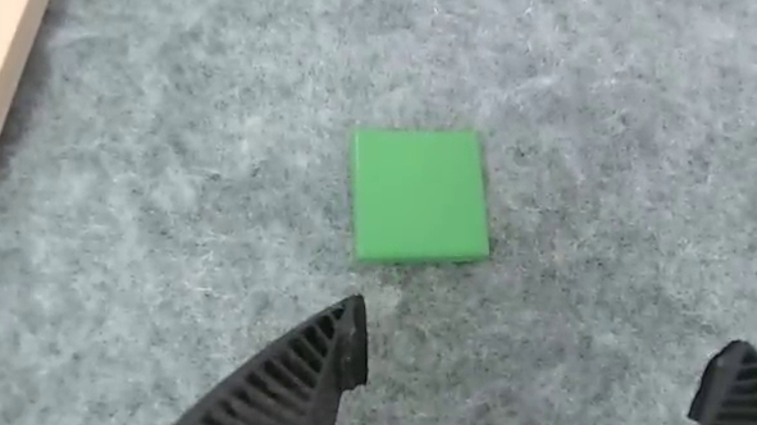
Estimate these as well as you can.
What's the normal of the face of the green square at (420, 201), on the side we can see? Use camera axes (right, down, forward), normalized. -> x=0.13, y=-0.25, z=-0.96
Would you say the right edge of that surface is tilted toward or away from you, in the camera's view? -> Away from me
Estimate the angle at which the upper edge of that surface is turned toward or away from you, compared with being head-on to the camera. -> 16° away from me
